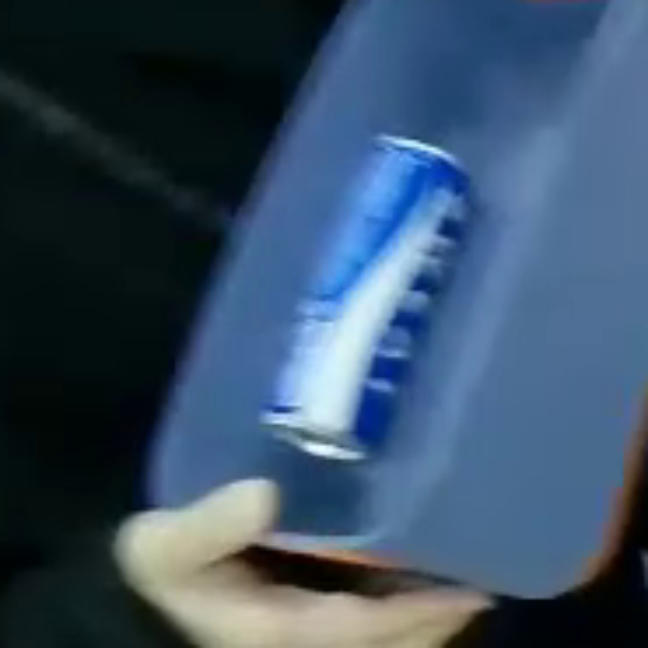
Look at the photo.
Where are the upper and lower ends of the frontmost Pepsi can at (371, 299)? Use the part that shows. (430, 145) and (322, 455)
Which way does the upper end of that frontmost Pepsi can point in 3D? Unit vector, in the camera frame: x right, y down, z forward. x=0.29, y=-0.92, z=0.26
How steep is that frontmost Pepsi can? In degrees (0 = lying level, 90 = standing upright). 3 degrees.
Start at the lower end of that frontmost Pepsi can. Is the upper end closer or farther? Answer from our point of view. Farther.
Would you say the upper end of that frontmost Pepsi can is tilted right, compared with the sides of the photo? Yes.
